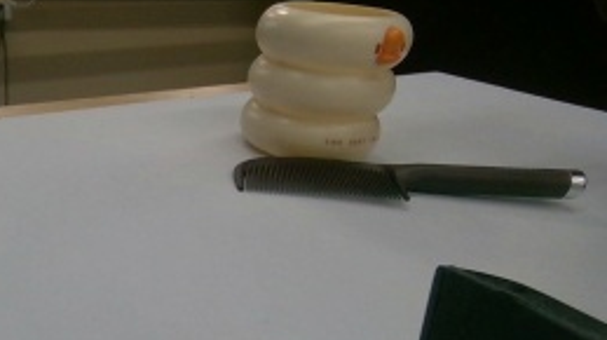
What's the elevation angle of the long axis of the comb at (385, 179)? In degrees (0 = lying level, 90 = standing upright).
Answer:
3 degrees
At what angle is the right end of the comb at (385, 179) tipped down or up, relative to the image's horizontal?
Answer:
Down by 2 degrees
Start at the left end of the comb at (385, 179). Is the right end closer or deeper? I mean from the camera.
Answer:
Deeper
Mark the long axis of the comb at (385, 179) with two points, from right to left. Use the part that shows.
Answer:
(585, 185) and (235, 174)
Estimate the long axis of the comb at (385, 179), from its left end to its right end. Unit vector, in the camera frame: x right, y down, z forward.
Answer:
(0.97, 0.06, 0.25)
